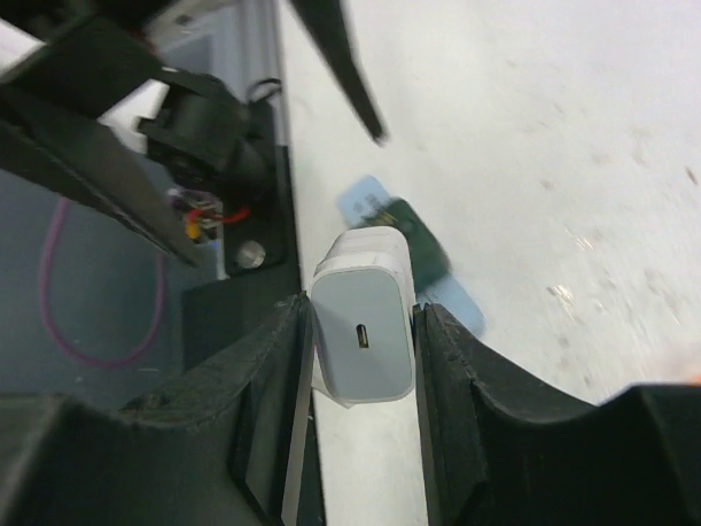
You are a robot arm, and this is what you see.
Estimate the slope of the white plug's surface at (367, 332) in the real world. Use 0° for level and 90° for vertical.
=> 36 degrees
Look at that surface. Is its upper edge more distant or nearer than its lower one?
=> nearer
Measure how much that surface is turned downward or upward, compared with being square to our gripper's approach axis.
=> up by 36 degrees
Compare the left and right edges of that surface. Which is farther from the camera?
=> left
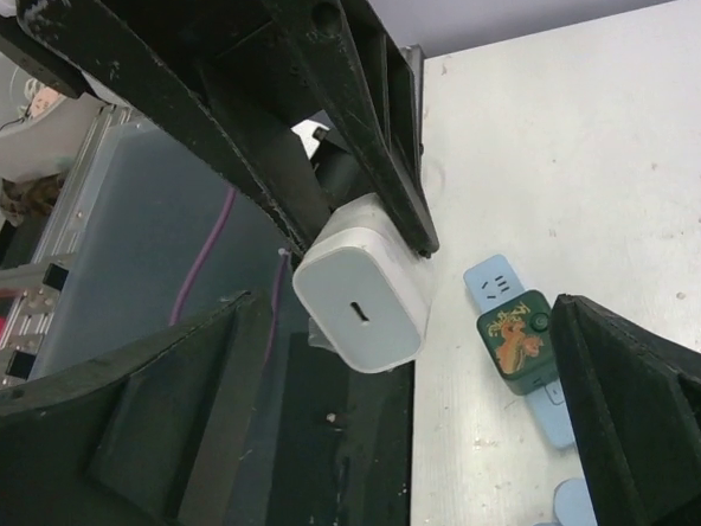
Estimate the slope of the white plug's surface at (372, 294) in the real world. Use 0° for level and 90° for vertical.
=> 57 degrees
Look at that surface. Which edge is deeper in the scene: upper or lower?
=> lower
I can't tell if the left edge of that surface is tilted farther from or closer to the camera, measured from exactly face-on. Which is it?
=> farther
